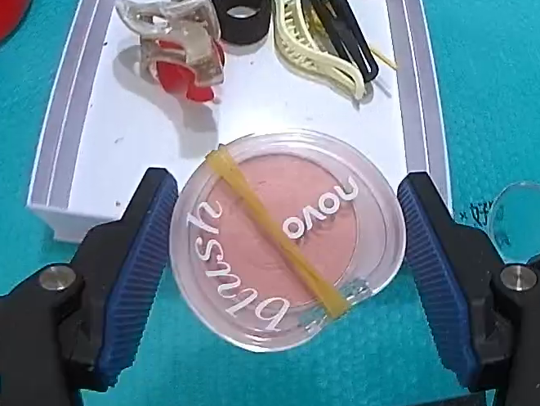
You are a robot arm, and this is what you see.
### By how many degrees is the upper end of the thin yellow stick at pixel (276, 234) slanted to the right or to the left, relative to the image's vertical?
38° to the left.

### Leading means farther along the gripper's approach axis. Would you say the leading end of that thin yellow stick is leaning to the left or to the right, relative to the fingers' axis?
To the left.

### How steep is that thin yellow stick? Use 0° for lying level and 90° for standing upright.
4°.

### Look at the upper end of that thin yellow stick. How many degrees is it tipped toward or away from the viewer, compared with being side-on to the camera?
5° away from the viewer.

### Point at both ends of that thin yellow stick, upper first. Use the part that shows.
(213, 150) and (341, 315)

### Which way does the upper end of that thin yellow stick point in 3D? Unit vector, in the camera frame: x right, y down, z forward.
x=-0.60, y=-0.79, z=0.14

